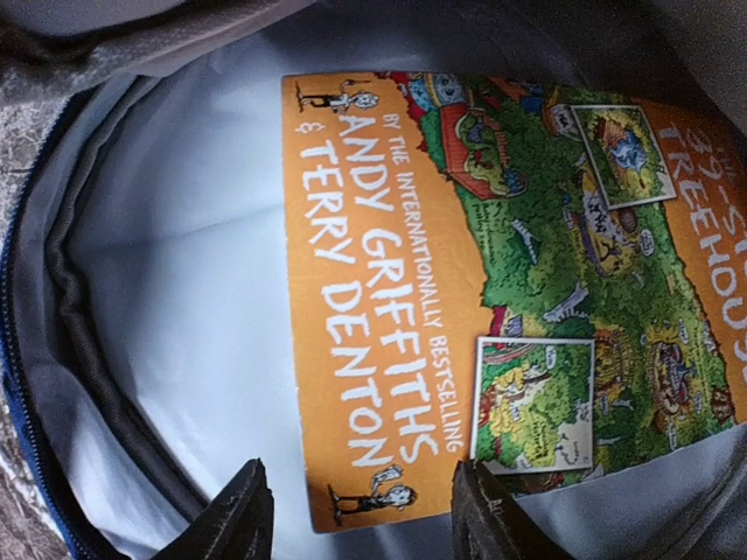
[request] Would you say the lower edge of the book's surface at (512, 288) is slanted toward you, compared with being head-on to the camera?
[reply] Yes
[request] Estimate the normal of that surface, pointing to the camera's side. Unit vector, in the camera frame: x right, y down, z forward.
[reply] x=0.06, y=-0.18, z=-0.98
